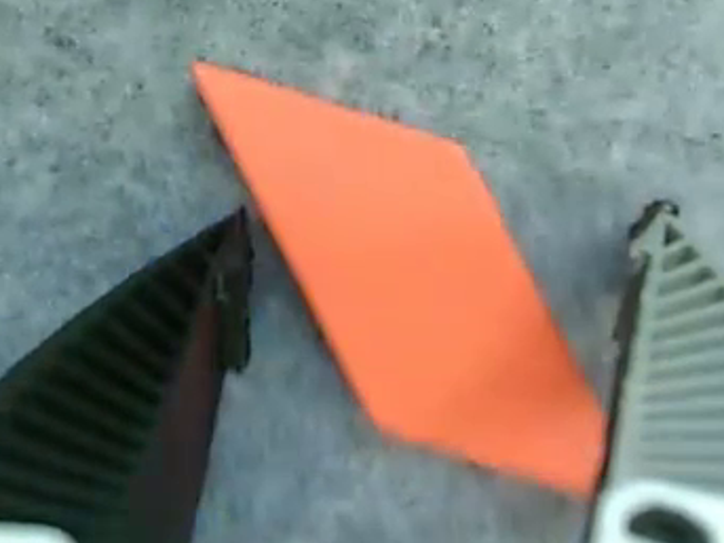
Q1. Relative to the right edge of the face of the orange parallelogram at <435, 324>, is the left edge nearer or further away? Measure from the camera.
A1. Nearer

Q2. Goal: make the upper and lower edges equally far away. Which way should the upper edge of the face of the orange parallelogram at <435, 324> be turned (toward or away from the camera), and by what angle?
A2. Turn it 7 deg away from the camera

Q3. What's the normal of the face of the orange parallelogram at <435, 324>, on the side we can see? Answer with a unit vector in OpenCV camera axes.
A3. x=0.12, y=0.06, z=-0.99

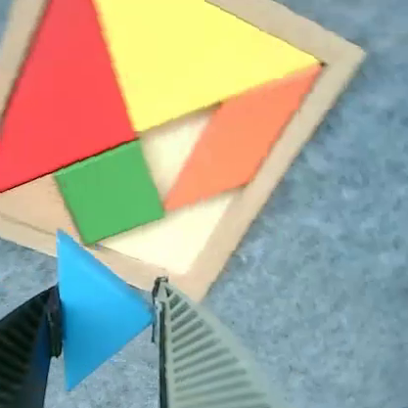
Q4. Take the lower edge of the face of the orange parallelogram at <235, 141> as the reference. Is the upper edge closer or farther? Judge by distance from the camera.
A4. Closer

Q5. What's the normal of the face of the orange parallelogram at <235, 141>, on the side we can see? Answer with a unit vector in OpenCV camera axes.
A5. x=0.21, y=0.38, z=-0.90

